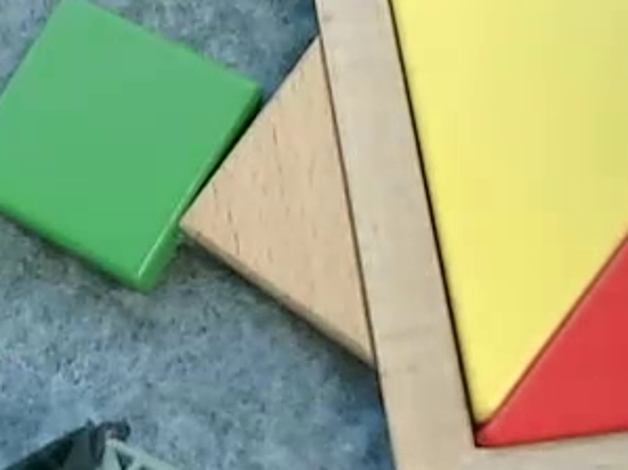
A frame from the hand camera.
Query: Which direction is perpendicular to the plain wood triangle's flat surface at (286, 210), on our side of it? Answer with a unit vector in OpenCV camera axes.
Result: [-0.02, -0.24, -0.97]
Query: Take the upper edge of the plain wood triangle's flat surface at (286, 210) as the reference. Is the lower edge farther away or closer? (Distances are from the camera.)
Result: closer
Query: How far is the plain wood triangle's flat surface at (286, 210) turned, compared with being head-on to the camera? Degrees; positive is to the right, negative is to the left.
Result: -3
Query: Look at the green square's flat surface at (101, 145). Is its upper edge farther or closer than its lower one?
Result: farther
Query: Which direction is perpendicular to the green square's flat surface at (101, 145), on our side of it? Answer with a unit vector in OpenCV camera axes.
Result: [-0.04, -0.24, -0.97]
